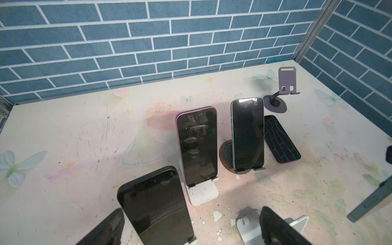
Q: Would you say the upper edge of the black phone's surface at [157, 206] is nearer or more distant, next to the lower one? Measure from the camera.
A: Nearer
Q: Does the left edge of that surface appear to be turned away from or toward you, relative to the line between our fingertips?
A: Toward
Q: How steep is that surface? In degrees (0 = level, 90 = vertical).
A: 60 deg
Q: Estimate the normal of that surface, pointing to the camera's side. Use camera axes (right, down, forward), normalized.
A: [0.41, 0.32, -0.85]
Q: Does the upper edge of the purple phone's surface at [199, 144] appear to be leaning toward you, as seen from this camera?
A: Yes
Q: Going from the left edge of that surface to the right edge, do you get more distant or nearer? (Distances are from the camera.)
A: More distant
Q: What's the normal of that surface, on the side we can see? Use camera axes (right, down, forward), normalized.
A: [0.35, 0.36, -0.86]
